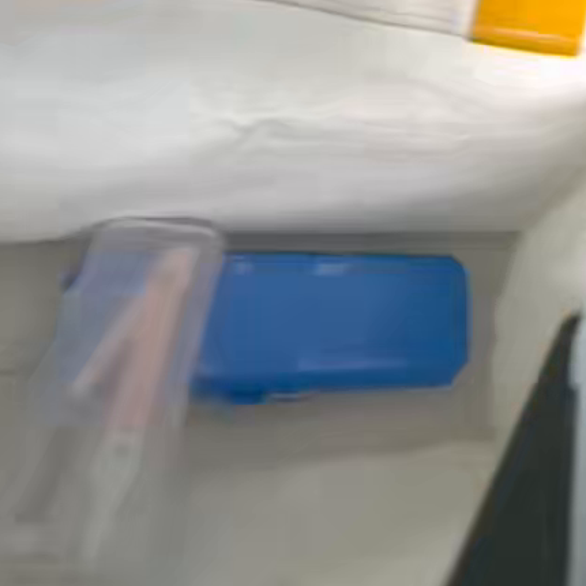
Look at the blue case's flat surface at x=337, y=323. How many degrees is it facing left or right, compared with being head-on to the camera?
right by 14 degrees
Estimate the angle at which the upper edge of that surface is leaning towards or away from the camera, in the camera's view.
away by 13 degrees
